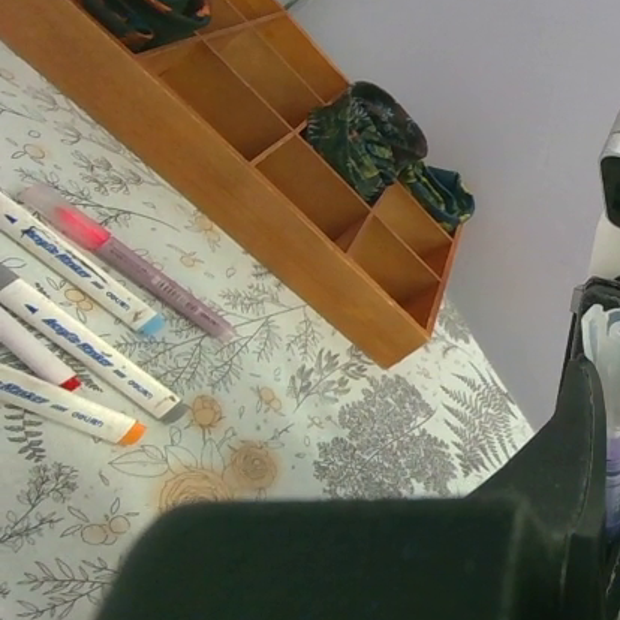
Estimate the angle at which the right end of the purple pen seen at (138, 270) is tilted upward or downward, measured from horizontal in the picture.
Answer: 35° downward
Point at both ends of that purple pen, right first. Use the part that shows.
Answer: (232, 337) and (25, 190)
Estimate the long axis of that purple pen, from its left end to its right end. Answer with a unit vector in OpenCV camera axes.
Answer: [0.73, 0.65, 0.20]
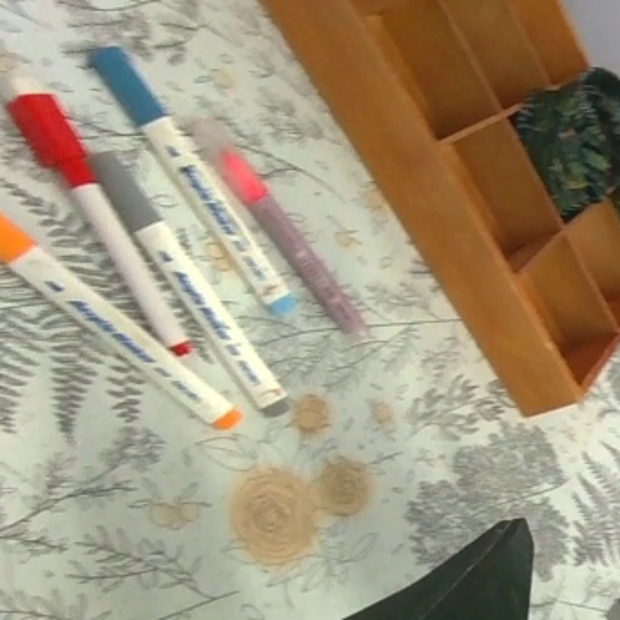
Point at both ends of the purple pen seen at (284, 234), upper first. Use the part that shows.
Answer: (196, 120) and (360, 333)
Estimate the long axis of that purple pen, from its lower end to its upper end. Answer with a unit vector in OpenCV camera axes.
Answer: [-0.57, -0.81, -0.12]
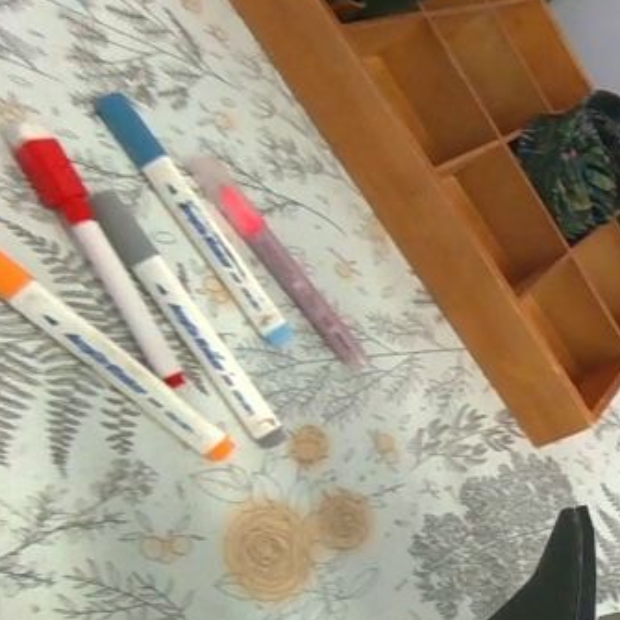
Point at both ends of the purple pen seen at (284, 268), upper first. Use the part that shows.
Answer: (196, 157) and (363, 367)
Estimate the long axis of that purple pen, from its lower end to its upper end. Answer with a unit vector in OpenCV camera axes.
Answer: [-0.60, -0.80, -0.01]
